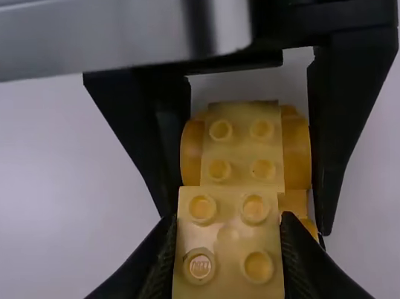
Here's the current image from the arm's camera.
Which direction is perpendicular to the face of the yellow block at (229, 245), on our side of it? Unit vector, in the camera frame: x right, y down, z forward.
(-0.12, -0.36, -0.93)
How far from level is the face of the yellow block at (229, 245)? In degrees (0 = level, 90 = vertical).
6 deg.
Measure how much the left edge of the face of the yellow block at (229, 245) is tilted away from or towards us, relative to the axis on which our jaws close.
Away from us by 1 deg.
